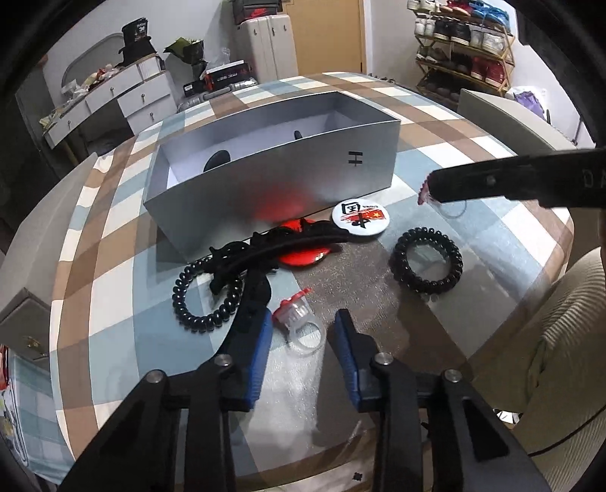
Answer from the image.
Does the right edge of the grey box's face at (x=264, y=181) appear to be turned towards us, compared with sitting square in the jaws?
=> no
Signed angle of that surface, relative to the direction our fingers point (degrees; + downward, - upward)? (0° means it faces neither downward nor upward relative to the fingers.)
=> 37
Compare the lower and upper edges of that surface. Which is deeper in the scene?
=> the lower edge
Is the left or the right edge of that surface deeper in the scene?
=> the right edge
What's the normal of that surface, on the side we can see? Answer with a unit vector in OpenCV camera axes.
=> (0.39, 0.70, -0.60)
